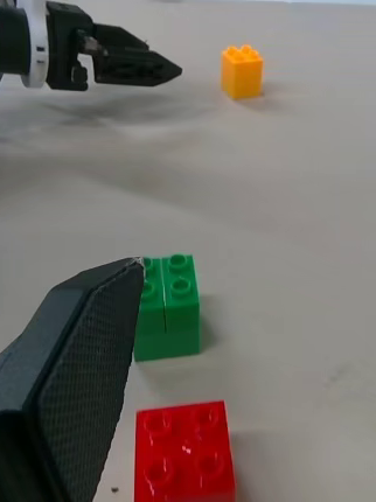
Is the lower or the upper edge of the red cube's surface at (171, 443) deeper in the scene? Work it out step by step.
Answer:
Normal (right, down, forward): (-0.02, -0.67, -0.74)
Result: Upper.
